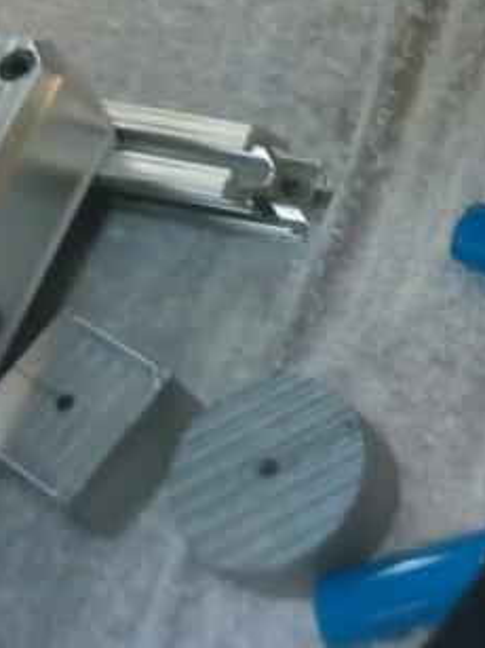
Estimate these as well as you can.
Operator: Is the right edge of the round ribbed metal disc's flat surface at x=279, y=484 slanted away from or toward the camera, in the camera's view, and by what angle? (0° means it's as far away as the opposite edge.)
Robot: toward the camera by 21 degrees
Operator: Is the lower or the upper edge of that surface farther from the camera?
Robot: the upper edge
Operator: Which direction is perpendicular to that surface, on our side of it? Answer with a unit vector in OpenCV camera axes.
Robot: [-0.37, -0.39, -0.84]
